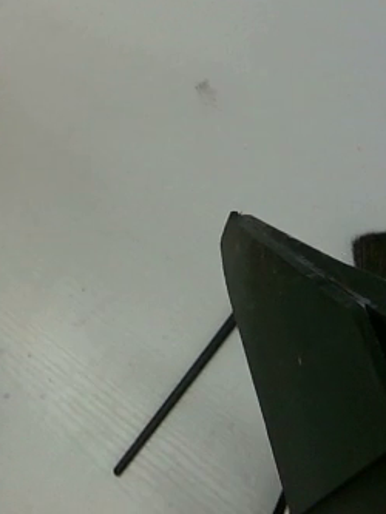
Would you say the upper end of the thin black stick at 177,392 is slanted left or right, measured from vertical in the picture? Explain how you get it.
Ends: upper 236,314; lower 115,474
Result: Right.
